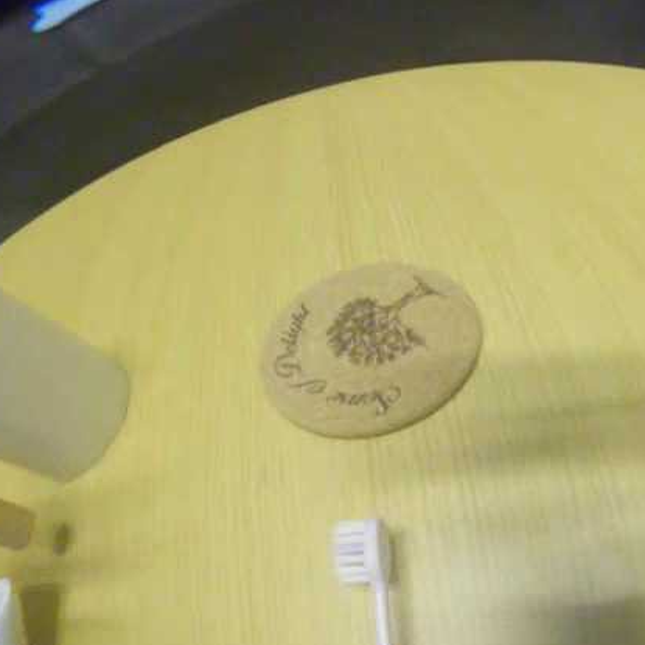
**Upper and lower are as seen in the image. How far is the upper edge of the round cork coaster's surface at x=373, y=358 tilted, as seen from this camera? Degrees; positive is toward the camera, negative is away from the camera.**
-35

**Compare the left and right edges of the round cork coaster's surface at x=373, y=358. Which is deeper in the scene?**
The left edge.

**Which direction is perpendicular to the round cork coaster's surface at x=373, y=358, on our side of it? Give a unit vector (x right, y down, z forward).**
x=-0.33, y=-0.61, z=-0.72

